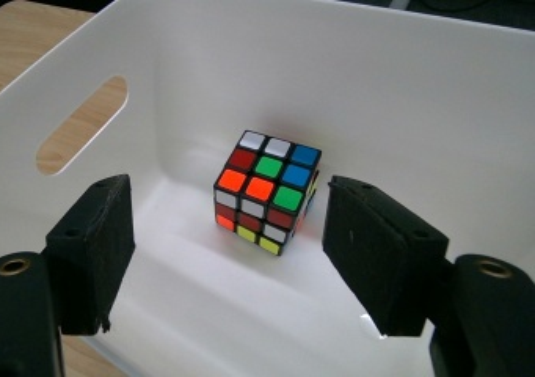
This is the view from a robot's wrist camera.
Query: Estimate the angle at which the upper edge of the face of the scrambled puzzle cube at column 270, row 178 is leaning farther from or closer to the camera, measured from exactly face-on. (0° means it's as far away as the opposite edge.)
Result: farther from the camera by 36 degrees
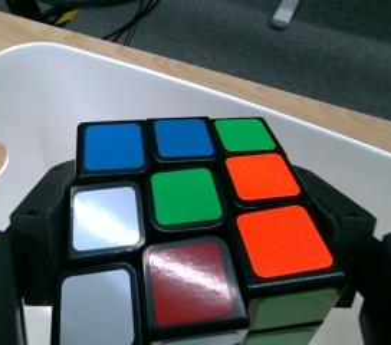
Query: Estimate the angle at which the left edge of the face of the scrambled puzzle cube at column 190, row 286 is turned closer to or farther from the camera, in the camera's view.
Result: closer to the camera by 4 degrees
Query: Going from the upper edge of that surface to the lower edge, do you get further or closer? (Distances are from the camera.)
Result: closer
